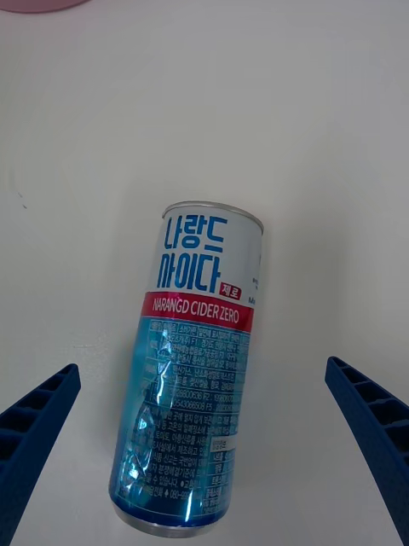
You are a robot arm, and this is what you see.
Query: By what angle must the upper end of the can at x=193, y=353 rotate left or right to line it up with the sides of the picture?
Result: Turn it left by 10°.
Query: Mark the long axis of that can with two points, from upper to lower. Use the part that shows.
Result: x=221, y=203 and x=159, y=536
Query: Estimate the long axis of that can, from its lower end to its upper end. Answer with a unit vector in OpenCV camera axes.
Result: x=0.18, y=-0.96, z=0.22
